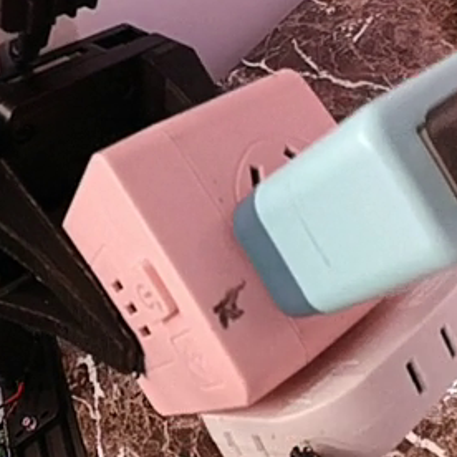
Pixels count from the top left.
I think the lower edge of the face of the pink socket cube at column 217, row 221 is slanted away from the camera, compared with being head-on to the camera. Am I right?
no

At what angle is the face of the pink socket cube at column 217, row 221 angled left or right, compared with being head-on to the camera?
24° right

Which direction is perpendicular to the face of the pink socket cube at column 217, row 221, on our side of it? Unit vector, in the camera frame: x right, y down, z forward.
[0.40, -0.35, -0.85]

